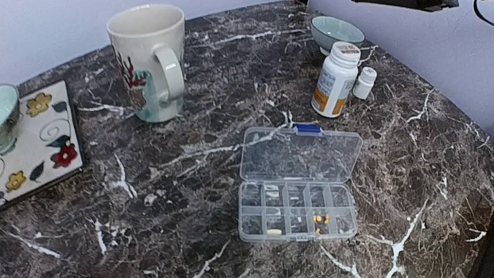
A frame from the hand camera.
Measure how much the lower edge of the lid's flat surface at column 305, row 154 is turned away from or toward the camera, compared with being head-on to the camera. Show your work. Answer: Normal (right, down, forward): (0.00, 0.73, -0.69)
Result: 50 degrees away from the camera.
